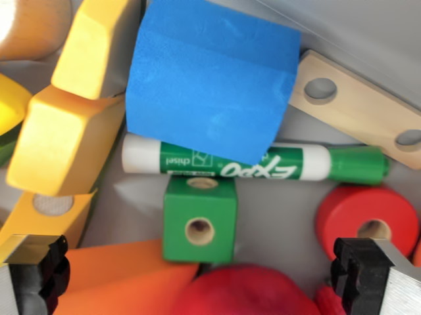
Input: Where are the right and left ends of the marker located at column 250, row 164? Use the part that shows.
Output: column 388, row 166 and column 122, row 162
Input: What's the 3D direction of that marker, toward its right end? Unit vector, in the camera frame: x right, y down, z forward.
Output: x=1.00, y=0.02, z=0.00
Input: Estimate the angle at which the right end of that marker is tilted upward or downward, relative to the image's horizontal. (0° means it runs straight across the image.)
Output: down by 1°
